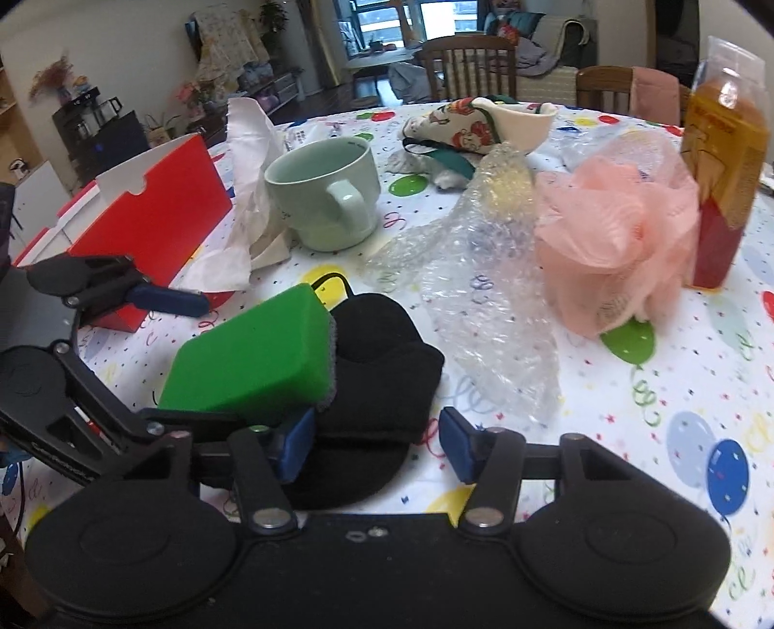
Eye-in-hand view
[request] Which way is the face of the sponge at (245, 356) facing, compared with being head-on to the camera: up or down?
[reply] Up.
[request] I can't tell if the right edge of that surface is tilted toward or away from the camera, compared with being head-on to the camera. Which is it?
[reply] Toward the camera.
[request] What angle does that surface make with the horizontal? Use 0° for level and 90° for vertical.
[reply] 11°.
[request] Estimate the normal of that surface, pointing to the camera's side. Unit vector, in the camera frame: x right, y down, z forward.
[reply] x=-0.34, y=-0.65, z=-0.68
